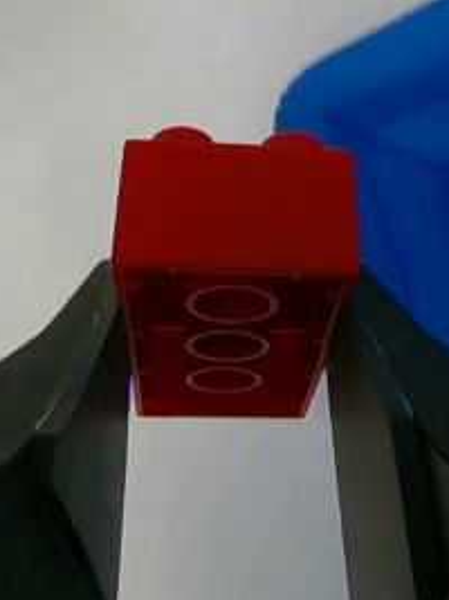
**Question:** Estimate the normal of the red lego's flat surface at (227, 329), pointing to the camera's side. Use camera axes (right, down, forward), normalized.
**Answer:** (-0.02, 0.91, -0.41)

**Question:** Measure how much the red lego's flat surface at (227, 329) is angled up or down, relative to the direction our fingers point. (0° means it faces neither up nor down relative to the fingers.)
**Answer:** down by 7°

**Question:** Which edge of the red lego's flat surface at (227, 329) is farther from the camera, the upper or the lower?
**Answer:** lower

